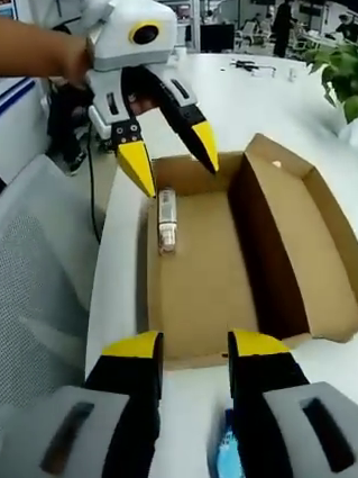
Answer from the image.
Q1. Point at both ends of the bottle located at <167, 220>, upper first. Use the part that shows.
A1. <167, 188> and <167, 252>

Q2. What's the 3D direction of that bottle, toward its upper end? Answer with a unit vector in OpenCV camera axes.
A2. x=-0.03, y=-0.86, z=0.51

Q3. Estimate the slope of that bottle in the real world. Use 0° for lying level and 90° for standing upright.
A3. 5°.

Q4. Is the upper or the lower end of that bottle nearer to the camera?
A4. Lower.

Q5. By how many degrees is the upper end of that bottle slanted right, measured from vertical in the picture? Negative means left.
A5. 0

